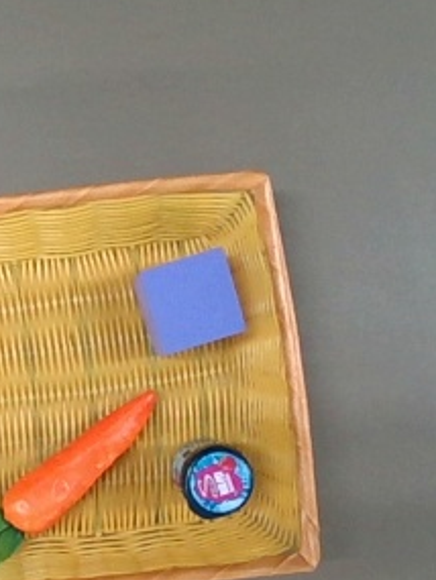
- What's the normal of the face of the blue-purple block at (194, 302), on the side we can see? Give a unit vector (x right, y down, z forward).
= (0.15, -0.13, -0.98)
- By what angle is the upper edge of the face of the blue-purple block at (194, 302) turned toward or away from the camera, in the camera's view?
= 7 deg away from the camera
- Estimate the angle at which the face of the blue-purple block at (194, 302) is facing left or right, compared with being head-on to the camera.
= 7 deg right
